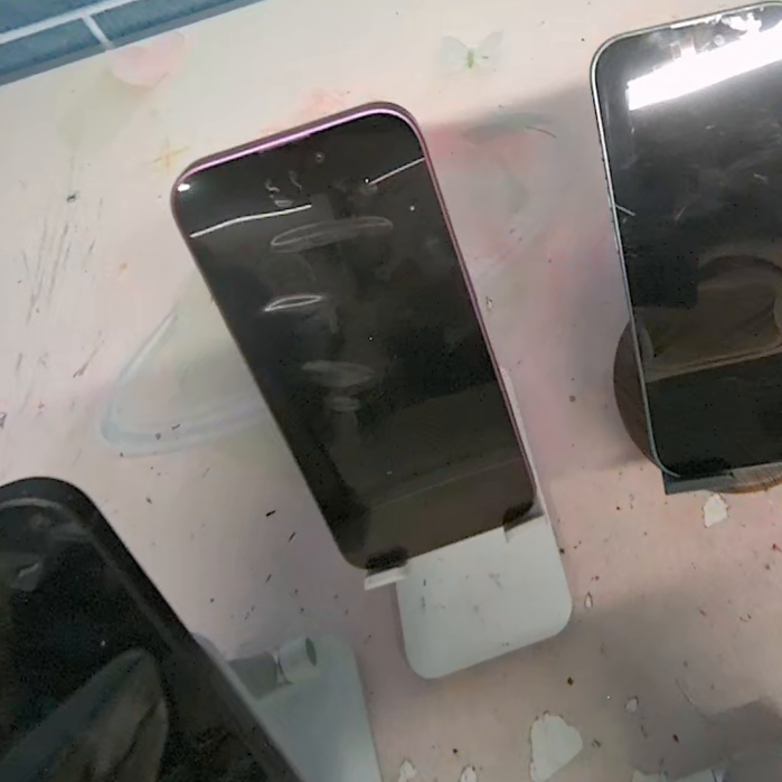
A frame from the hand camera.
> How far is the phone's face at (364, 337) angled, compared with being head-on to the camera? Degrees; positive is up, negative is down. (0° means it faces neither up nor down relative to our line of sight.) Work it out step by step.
Normal (right, down, forward): [-0.02, 0.57, -0.82]
Result: -31
